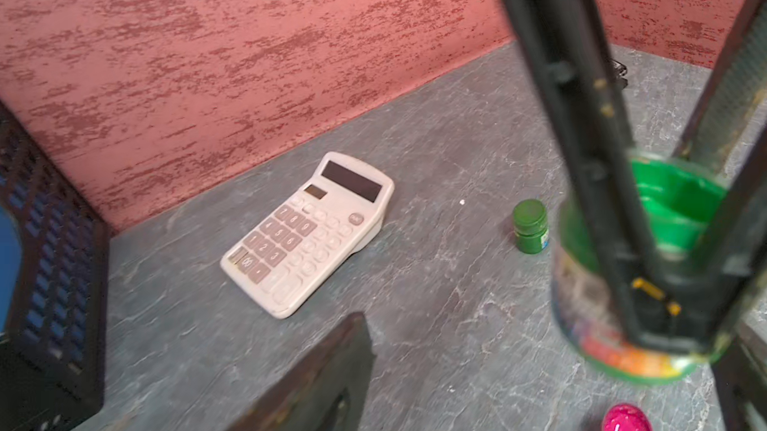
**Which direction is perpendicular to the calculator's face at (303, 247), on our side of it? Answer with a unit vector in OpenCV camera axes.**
(-0.40, -0.60, -0.69)

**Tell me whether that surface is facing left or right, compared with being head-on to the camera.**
left

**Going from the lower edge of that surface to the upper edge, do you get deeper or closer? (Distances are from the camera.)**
deeper

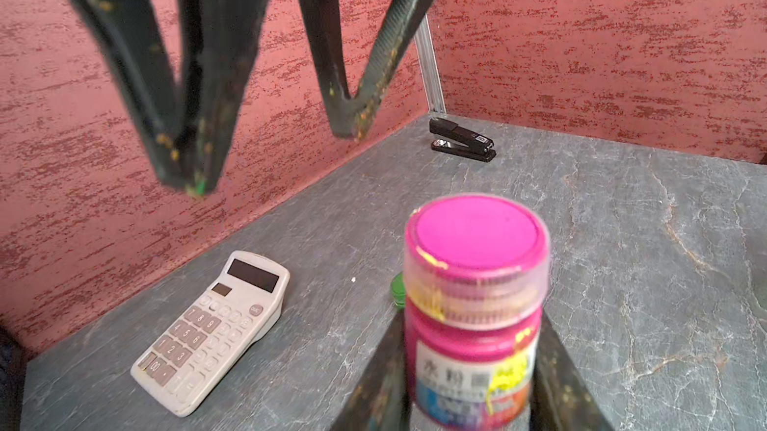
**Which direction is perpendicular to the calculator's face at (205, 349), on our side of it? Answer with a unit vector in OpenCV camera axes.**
(-0.37, -0.67, -0.64)

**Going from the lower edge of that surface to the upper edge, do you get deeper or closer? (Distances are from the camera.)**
deeper

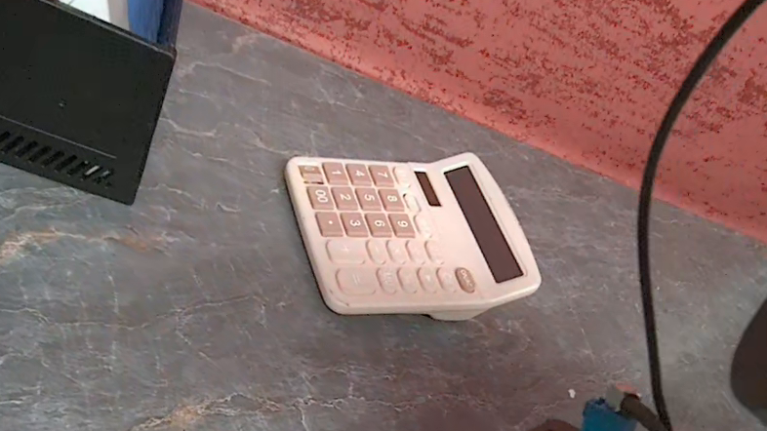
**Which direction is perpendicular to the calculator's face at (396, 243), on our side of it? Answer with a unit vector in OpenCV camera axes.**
(0.36, -0.70, -0.62)

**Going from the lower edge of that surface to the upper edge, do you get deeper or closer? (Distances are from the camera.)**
deeper

